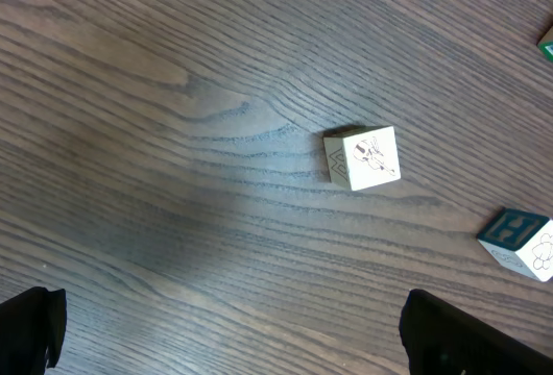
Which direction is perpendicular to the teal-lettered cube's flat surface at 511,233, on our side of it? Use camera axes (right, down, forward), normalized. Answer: x=-0.65, y=-0.68, z=-0.34
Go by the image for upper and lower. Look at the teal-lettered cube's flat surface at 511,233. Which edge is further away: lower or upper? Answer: upper
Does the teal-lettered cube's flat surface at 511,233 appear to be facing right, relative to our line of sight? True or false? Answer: false
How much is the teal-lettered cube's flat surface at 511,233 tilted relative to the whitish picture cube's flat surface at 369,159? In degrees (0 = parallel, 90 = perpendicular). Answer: 85°
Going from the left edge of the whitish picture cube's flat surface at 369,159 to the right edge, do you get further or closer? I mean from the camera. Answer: further
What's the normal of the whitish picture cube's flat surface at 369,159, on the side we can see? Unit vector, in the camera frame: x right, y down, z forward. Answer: x=0.24, y=0.14, z=-0.96
